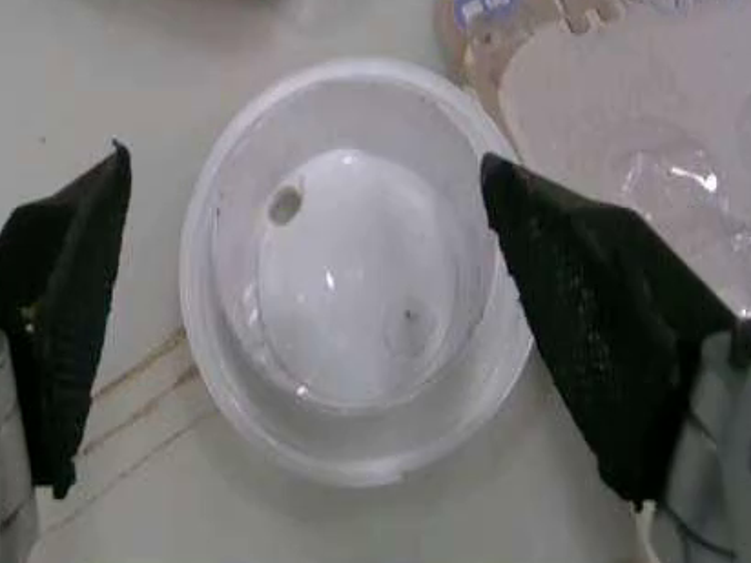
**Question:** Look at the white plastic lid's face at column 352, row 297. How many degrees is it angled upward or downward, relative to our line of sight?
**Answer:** Up by 26°.

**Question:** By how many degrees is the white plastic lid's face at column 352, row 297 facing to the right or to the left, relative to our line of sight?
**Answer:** Left by 5°.

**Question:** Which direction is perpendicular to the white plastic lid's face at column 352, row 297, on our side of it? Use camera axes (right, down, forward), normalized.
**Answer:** (-0.04, -0.45, -0.89)

